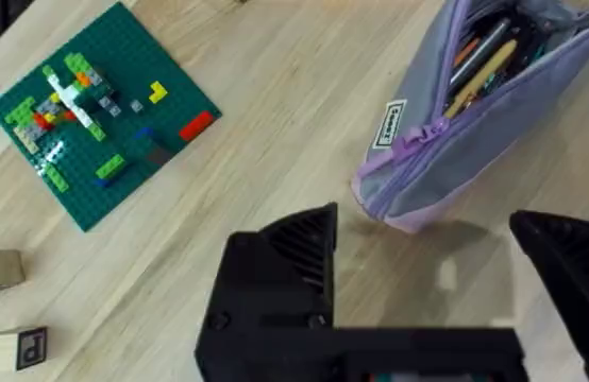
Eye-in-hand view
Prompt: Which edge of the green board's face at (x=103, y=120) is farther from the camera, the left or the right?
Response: the left edge

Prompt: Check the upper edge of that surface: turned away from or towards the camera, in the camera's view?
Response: away from the camera

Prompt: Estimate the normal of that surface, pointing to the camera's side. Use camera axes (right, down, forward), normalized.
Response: (-0.15, -0.20, -0.97)

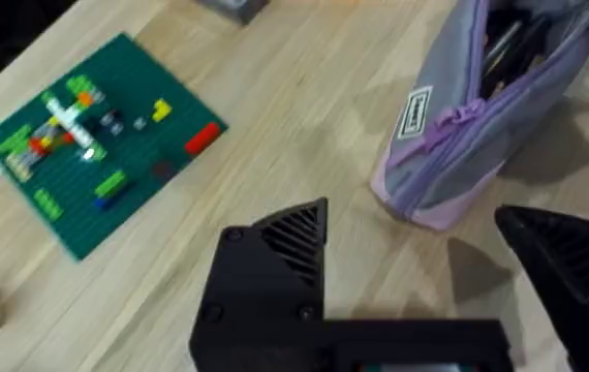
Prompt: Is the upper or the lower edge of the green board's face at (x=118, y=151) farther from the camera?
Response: the upper edge

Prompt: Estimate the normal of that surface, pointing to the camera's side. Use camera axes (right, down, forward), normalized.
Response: (-0.12, -0.37, -0.92)

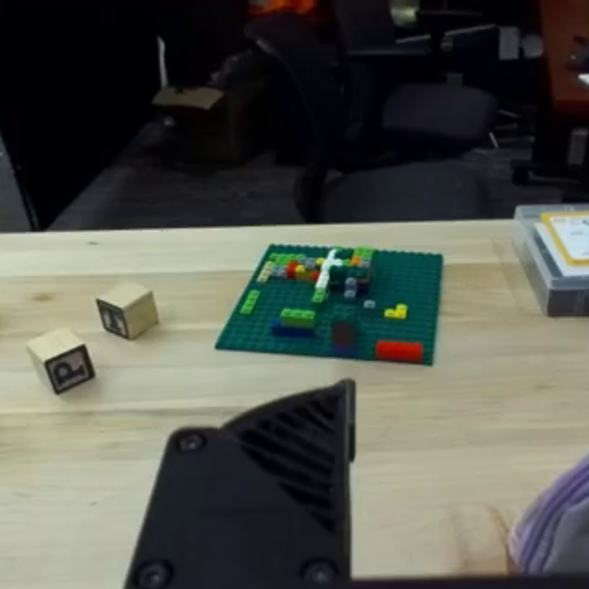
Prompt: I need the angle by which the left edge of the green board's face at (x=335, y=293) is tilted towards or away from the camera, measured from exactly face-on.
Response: away from the camera by 3 deg

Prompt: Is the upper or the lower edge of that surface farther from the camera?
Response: the upper edge

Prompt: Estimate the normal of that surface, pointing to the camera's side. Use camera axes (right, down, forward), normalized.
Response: (-0.07, -0.85, -0.53)

